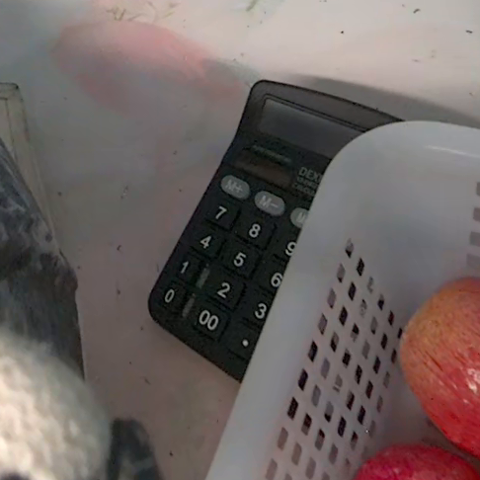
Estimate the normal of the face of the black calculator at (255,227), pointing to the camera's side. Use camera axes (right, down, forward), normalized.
(-0.25, -0.34, -0.91)
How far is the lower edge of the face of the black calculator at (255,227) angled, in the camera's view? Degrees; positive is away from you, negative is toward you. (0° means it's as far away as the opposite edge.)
-21
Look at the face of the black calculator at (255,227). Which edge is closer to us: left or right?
right
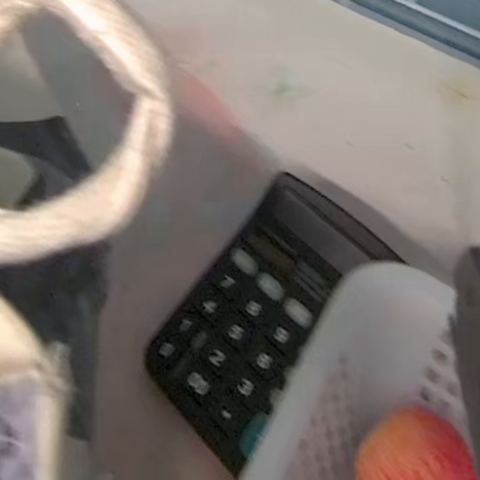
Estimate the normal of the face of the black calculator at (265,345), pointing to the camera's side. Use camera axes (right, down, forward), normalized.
(-0.05, -0.41, -0.91)
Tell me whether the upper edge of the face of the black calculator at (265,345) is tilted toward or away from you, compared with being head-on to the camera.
away
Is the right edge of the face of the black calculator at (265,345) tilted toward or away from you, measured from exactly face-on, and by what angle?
2° toward
